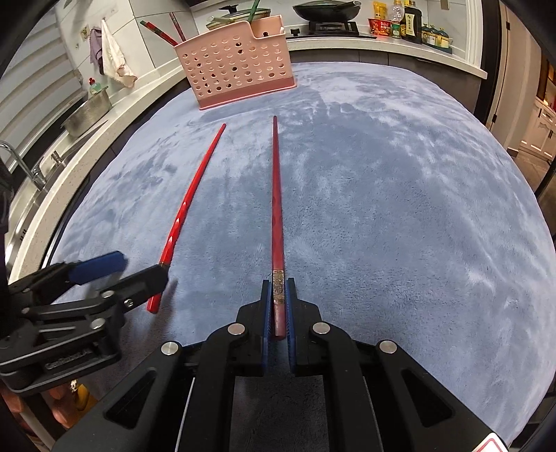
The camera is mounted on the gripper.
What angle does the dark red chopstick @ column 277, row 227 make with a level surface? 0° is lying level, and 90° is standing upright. 2°.
